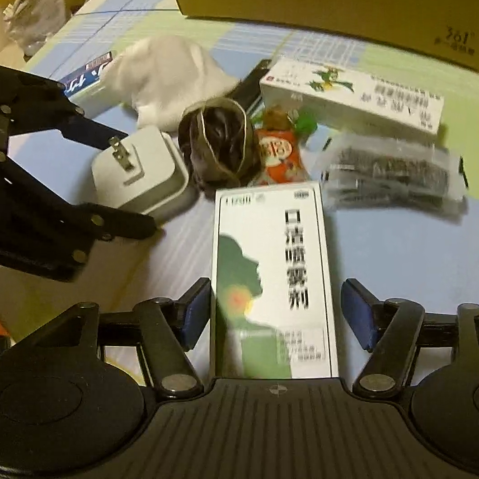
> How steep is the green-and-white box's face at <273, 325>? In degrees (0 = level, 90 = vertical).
1 degree
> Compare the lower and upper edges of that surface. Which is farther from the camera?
Upper
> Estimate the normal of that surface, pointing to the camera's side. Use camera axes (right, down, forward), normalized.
[-0.22, -0.40, -0.89]
